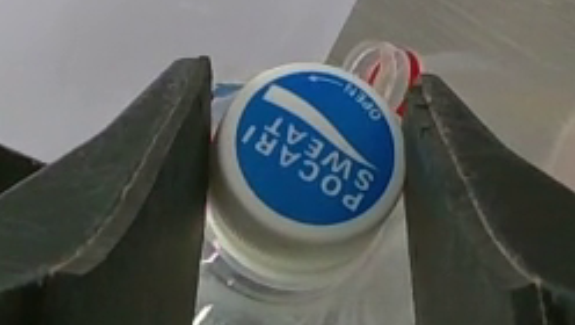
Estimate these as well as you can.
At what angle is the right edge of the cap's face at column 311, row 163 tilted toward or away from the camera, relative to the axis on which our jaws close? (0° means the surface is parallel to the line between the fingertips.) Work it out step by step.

Normal (right, down, forward): (0.18, -0.31, -0.93)
Line between the fingertips: (1.00, 0.01, -0.04)
Result: Away by 12°

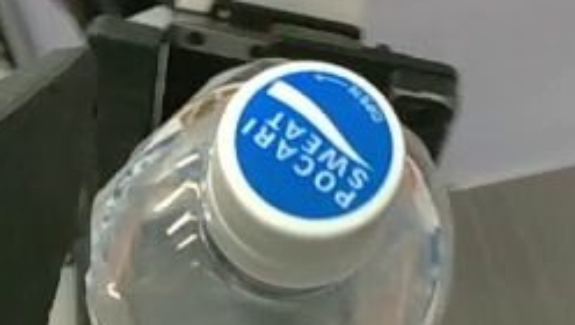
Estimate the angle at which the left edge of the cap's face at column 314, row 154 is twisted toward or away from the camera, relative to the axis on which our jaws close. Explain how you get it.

Normal (right, down, forward): (0.03, -0.24, -0.97)
Line between the fingertips: (1.00, 0.02, -0.08)
Result: Toward by 6°

